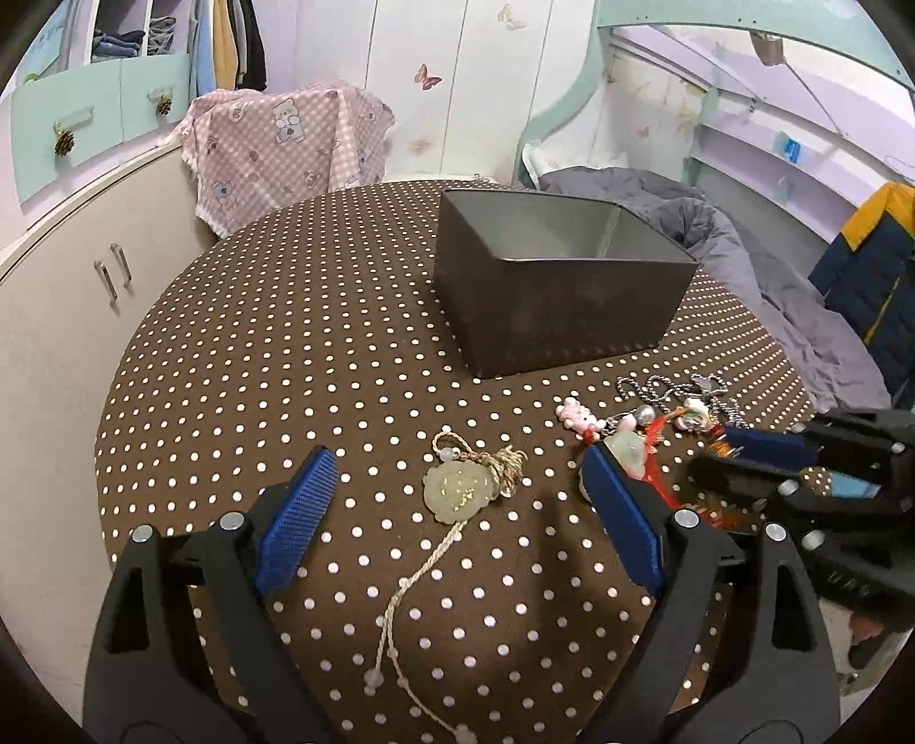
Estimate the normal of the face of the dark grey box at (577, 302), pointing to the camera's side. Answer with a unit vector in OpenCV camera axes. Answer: [0.29, 0.71, -0.64]
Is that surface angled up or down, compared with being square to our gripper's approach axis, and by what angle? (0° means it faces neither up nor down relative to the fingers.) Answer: 30 degrees down
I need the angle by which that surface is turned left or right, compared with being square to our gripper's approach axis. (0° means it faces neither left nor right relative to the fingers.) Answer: 19 degrees right
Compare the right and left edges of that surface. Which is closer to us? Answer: the left edge
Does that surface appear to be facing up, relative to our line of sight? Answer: no
